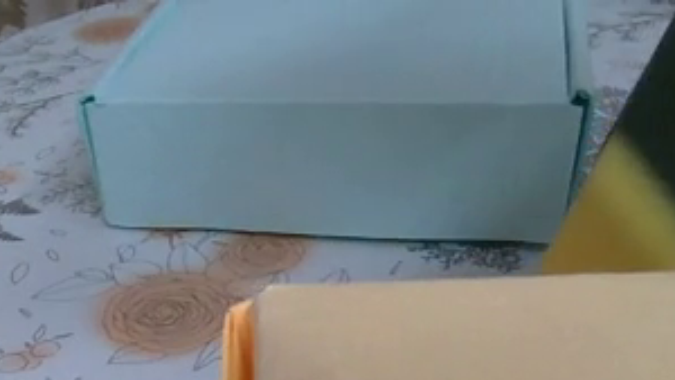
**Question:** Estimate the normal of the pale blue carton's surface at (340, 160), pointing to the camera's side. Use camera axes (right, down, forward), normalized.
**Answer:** (-0.15, 0.37, -0.92)

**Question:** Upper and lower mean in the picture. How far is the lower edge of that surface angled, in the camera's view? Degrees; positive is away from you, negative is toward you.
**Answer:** 20

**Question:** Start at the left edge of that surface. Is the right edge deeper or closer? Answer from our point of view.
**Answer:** closer

